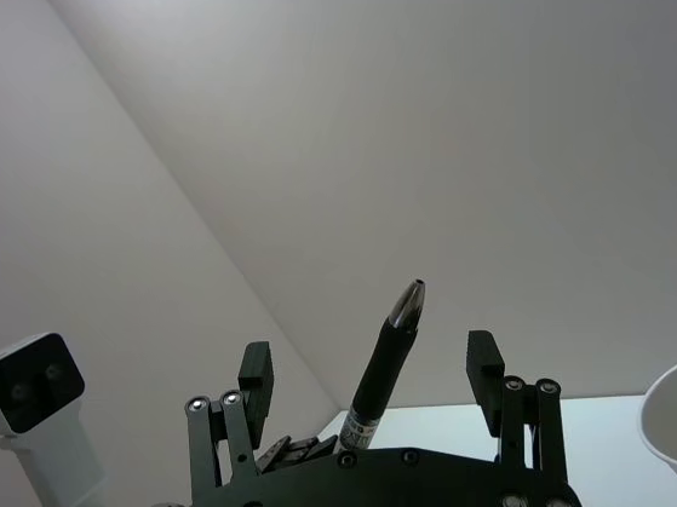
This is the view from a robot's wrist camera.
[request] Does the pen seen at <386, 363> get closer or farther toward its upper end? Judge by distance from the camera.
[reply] closer
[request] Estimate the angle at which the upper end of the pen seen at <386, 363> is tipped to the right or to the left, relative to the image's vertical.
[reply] 22 degrees right
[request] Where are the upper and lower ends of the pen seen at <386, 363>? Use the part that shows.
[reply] <419, 279> and <349, 454>
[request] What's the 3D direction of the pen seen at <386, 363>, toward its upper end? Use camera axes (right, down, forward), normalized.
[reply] x=0.28, y=-0.87, z=-0.41
